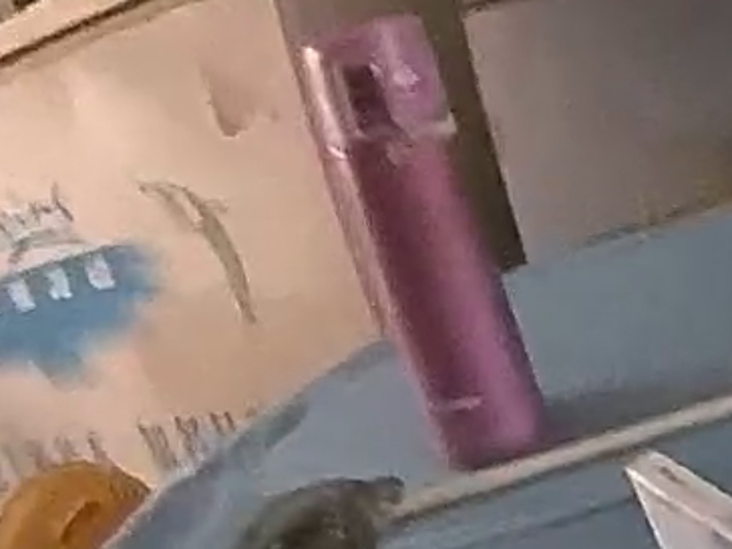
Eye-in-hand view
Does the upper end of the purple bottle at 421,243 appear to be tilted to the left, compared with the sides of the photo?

Yes

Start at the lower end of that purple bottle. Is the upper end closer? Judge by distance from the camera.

Yes

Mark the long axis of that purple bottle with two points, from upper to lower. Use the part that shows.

359,21 and 496,464

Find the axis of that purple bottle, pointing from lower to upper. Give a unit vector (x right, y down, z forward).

x=-0.33, y=-0.89, z=-0.30

